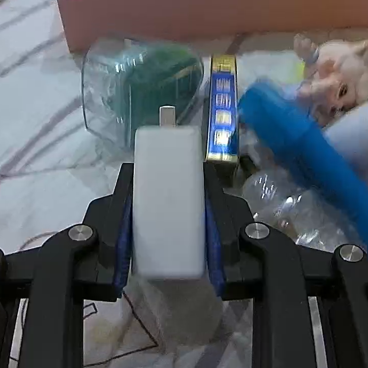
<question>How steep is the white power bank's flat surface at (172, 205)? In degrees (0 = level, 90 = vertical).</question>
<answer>8°</answer>
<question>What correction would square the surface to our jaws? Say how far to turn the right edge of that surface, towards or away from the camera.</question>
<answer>Turn it away from the camera by 3°</answer>
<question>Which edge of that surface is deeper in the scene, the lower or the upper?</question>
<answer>The upper edge</answer>
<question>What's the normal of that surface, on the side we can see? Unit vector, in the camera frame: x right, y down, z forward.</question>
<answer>[0.02, -0.38, -0.93]</answer>
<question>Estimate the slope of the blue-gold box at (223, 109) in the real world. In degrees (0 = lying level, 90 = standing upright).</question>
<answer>0°</answer>
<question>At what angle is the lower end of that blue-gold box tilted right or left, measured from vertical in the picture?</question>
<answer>Left by 1°</answer>
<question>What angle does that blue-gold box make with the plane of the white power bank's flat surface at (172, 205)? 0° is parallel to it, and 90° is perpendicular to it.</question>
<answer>9°</answer>
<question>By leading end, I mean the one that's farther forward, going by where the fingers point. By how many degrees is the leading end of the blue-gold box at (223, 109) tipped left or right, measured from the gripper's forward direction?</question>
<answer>Right by 10°</answer>
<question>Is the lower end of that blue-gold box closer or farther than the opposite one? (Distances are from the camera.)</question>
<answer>Closer</answer>
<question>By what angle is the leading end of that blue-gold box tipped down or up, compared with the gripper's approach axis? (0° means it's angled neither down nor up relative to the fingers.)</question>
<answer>Up by 27°</answer>
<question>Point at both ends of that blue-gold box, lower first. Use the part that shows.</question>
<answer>(221, 164) and (223, 55)</answer>
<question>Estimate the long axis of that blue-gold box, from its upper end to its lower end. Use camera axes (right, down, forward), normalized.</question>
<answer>[-0.10, 0.85, -0.51]</answer>
